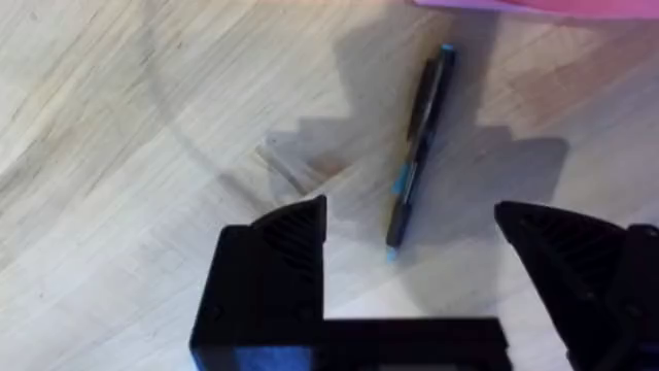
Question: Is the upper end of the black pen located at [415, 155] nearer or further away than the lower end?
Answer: Nearer

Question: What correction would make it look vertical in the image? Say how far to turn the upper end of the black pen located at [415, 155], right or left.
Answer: Turn it 15° left

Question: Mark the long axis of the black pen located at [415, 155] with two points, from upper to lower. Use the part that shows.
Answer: [445, 44] and [388, 258]

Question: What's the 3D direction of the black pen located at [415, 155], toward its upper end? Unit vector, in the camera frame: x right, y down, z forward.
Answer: x=0.15, y=-0.90, z=-0.40

